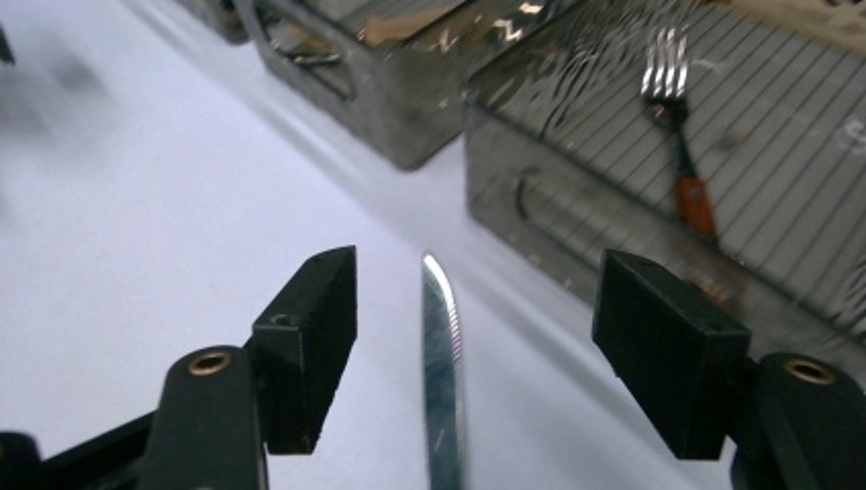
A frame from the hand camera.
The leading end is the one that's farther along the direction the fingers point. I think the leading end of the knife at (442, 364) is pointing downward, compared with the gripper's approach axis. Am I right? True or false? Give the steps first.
Ends: upper (438, 253); lower (447, 489)
Axis, lower to upper (right, down, forward): x=-0.03, y=-0.84, z=0.54
Fingers: x=-0.01, y=-0.31, z=0.95
Result: False.
